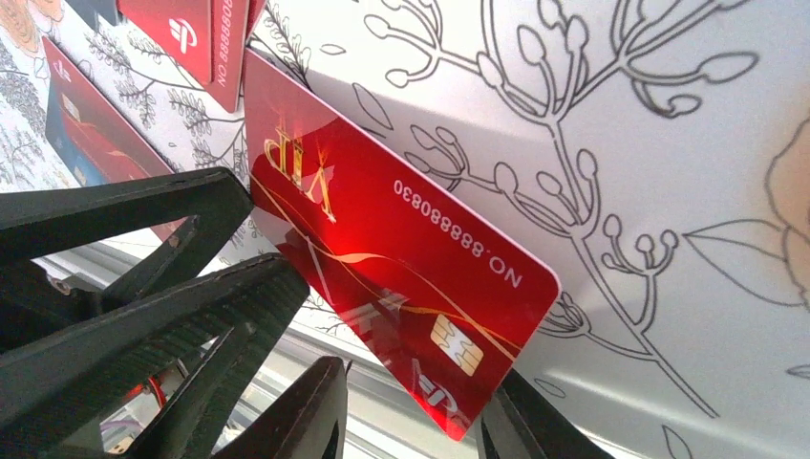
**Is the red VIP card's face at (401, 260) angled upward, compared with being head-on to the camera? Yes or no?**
no

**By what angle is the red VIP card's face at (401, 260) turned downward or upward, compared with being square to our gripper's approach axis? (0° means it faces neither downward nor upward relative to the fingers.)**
down by 1°

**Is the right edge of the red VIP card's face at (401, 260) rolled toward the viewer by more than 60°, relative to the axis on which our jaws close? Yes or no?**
no

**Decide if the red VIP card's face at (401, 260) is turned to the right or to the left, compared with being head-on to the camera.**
left

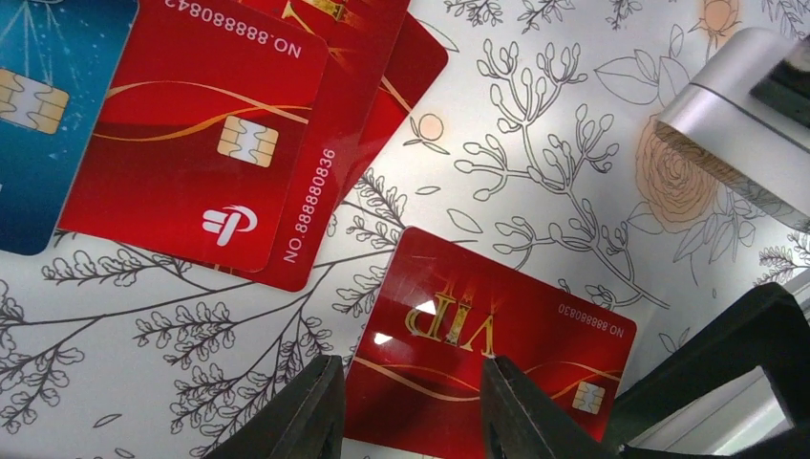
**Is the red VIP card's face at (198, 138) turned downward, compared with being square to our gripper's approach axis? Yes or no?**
no

